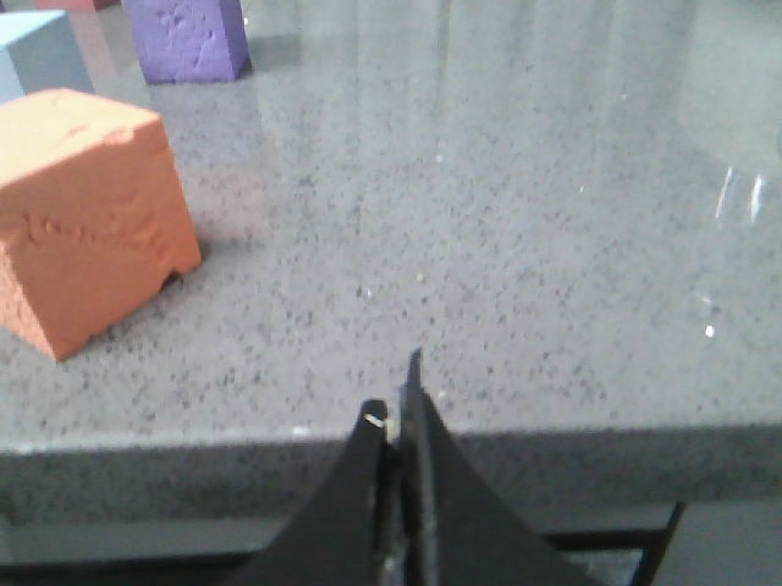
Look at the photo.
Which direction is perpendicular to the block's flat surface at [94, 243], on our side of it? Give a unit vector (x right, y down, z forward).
(0.84, 0.30, -0.45)
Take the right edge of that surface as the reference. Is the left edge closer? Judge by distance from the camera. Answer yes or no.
yes
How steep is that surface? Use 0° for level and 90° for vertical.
89°
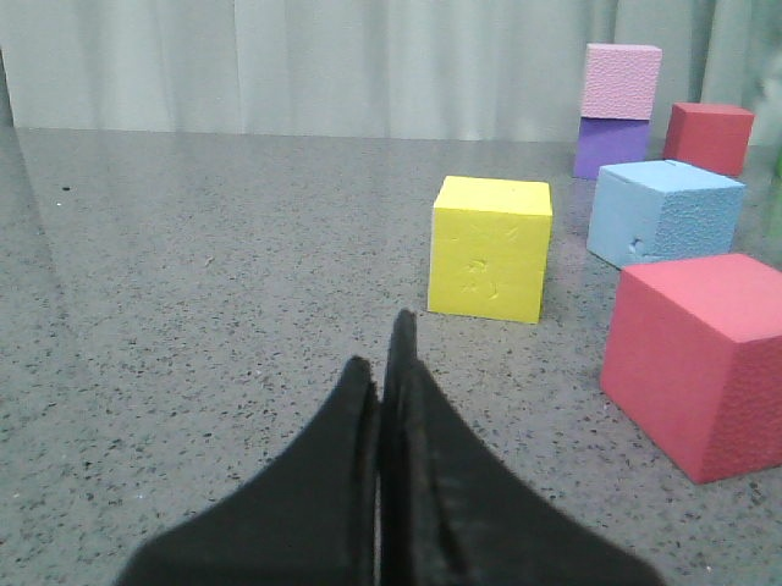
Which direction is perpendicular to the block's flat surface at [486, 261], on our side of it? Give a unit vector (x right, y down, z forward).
(-0.21, 0.43, -0.88)
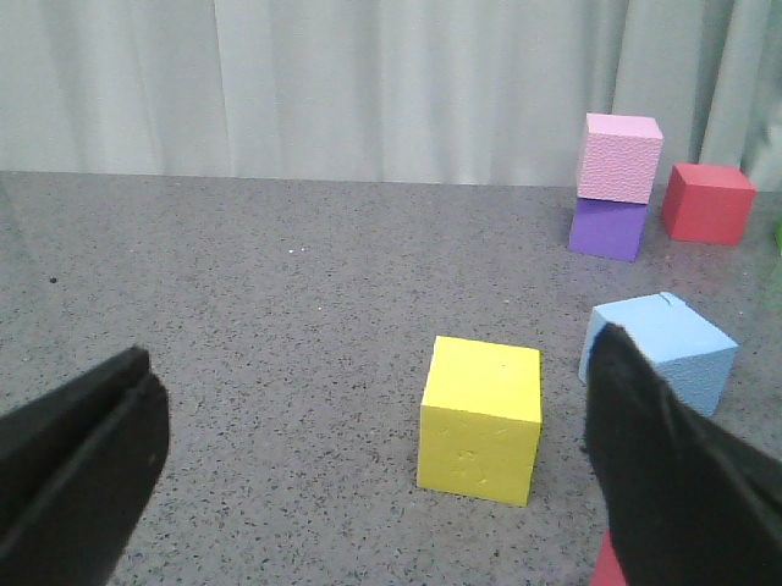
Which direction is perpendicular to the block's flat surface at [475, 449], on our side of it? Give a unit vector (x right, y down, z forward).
(-0.21, 0.53, -0.83)
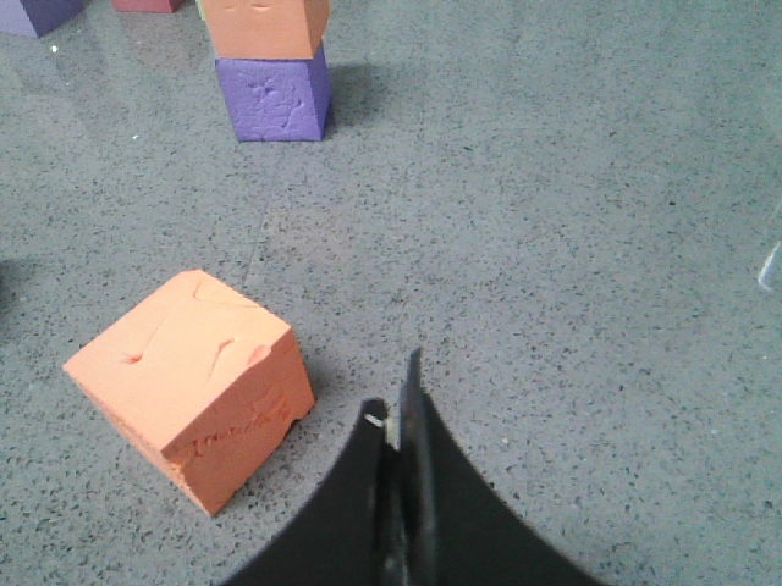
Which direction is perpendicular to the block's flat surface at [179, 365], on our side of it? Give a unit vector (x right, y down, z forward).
(-0.06, -0.65, -0.76)
